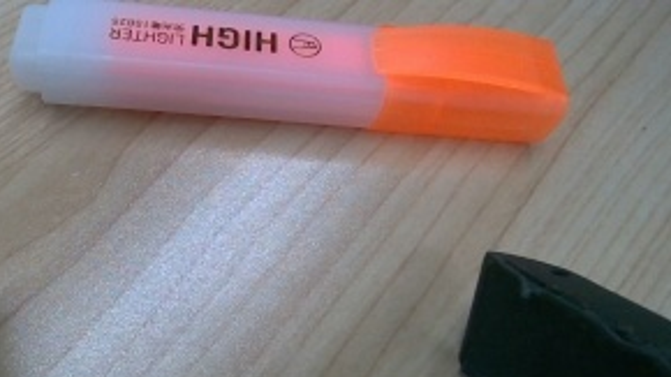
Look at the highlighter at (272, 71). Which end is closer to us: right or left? left
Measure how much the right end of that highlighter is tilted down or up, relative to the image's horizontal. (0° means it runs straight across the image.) down by 4°
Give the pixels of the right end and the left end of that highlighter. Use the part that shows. (571, 94) and (11, 52)
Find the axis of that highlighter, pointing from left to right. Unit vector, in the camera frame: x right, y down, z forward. x=0.96, y=0.10, z=0.28
